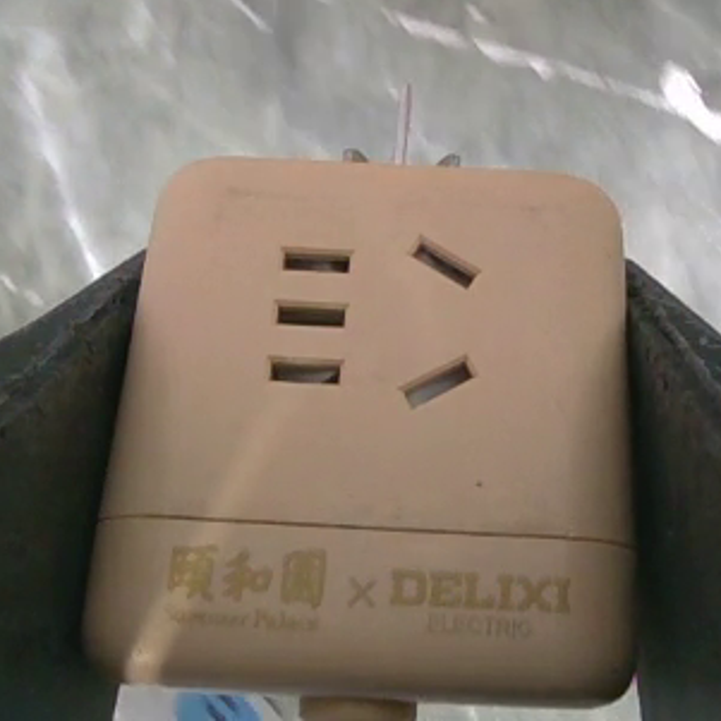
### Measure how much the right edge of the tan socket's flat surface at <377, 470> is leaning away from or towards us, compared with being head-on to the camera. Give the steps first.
Normal (right, down, forward): x=-0.03, y=-0.33, z=-0.94
Result: towards by 1 deg

